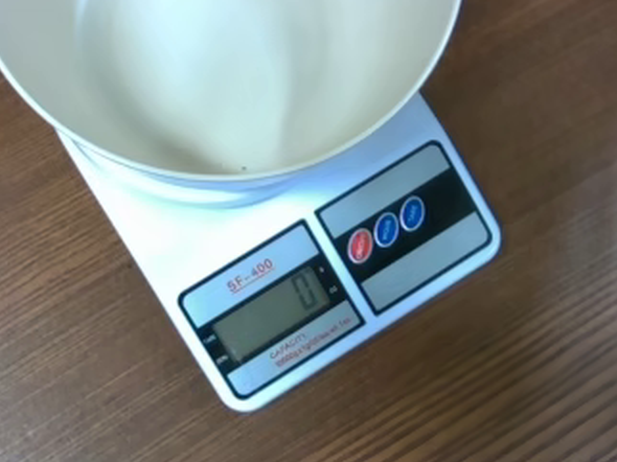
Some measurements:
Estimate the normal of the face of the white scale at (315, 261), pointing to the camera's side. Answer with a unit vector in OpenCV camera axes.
(0.19, -0.11, -0.98)
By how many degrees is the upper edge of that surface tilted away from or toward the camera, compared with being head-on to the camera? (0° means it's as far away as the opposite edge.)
Away by 3°
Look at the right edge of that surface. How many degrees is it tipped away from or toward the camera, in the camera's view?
Away by 12°
